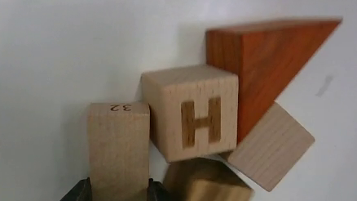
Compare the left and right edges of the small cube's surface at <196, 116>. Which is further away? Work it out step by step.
Normal (right, down, forward): [0.25, 0.23, -0.94]
Result: right
